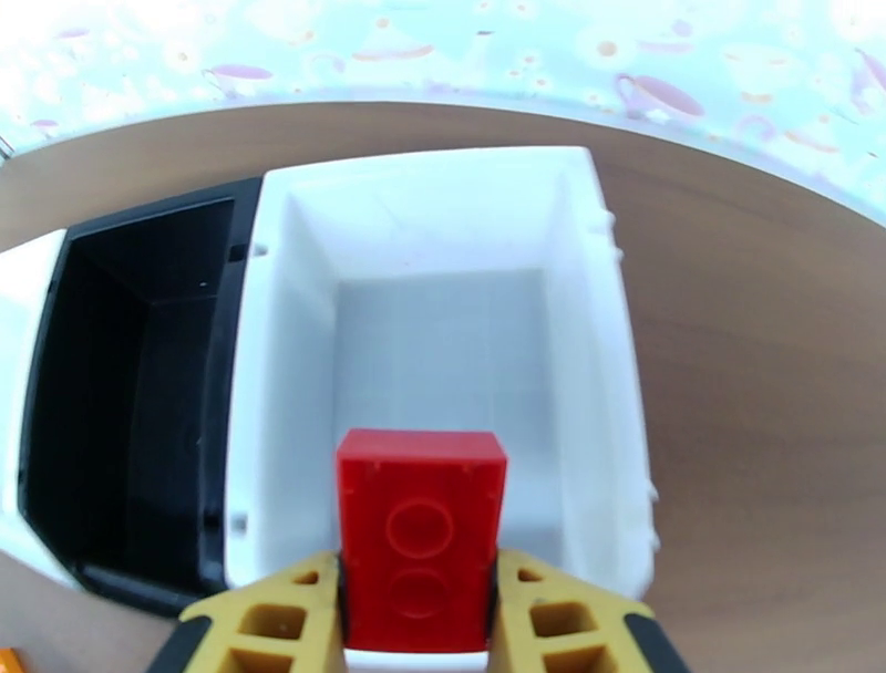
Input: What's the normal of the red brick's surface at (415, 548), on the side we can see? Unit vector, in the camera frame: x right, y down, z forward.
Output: x=0.04, y=0.05, z=-1.00
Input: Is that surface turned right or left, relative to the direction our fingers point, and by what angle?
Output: 0°
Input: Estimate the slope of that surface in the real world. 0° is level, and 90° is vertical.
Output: 24°
